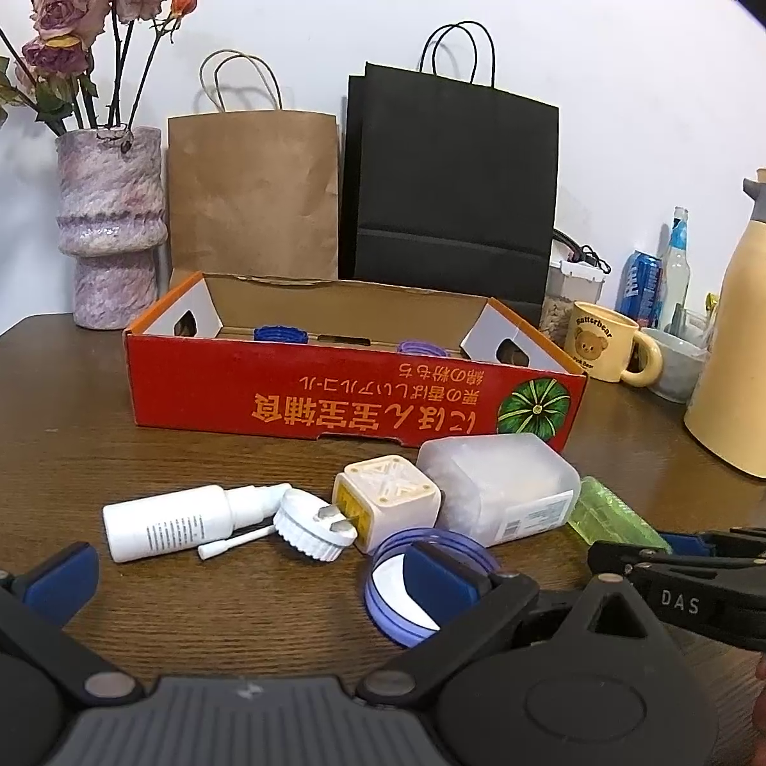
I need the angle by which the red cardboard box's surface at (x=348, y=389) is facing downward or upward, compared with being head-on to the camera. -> 27° downward
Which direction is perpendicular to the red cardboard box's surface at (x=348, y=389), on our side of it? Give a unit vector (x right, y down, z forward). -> [0.12, 0.44, -0.89]
